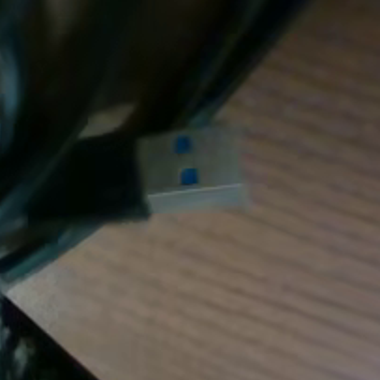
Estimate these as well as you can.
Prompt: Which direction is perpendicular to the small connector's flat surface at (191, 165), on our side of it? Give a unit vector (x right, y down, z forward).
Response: (0.18, -0.35, -0.92)

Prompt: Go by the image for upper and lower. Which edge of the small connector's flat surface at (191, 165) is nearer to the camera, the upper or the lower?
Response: lower

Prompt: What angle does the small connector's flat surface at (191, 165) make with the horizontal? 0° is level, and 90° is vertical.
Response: 56 deg

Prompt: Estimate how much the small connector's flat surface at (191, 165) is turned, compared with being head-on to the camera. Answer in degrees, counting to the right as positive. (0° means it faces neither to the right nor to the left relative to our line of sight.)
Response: 11

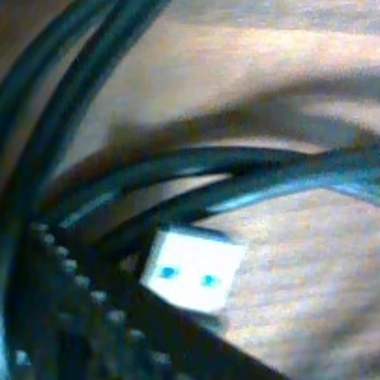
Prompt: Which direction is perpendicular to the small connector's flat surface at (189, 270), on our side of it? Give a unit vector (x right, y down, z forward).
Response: (0.52, 0.45, -0.72)

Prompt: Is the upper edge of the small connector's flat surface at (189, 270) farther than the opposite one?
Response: no

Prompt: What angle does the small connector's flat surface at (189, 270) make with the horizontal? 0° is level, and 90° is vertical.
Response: 2 deg

